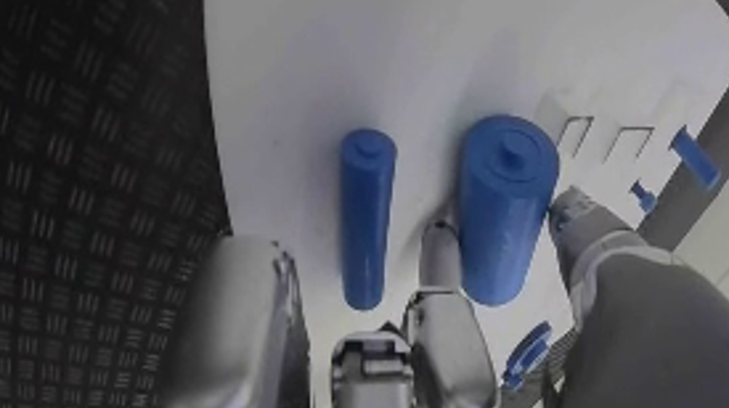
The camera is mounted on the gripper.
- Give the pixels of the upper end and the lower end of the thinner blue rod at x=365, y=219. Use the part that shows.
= x=371, y=130 and x=362, y=308
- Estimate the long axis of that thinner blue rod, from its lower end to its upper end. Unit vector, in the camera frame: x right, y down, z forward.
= [0.05, -0.76, -0.64]
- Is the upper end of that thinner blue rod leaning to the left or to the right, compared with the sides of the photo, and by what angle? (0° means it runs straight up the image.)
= Right by 3°.
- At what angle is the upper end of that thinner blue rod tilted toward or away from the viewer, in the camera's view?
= Toward by 44°.
